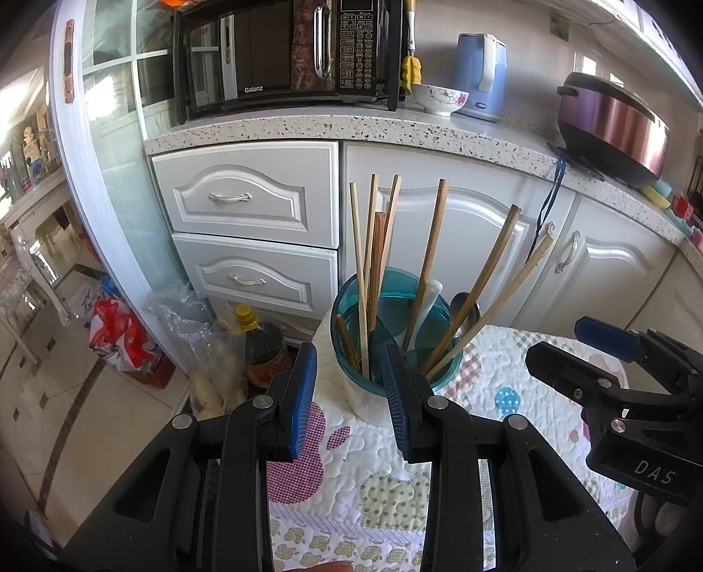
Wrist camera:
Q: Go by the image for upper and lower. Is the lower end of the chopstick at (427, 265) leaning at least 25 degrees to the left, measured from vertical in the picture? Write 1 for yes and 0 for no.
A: 0
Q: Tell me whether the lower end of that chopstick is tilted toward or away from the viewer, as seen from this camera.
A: away
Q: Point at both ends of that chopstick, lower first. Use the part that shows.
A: (403, 349) and (445, 179)
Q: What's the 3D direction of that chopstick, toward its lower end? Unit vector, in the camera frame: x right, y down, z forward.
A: (-0.15, 0.91, 0.38)
